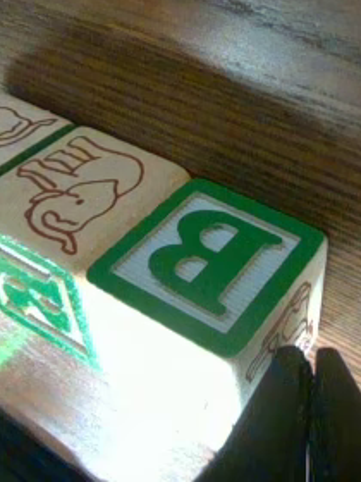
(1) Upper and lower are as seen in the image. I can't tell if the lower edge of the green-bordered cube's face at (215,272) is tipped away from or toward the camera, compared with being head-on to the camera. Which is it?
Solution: toward
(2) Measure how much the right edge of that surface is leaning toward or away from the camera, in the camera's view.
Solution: toward by 3 degrees
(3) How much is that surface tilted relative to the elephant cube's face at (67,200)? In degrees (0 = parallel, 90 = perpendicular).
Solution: 2 degrees
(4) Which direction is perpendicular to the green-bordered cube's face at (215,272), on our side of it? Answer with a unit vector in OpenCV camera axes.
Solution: x=-0.08, y=-0.65, z=-0.75
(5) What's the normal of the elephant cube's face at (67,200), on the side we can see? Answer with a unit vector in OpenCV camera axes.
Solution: x=-0.11, y=-0.67, z=-0.73
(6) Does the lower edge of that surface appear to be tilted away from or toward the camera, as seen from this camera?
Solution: toward
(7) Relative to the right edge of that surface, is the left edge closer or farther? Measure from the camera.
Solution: farther
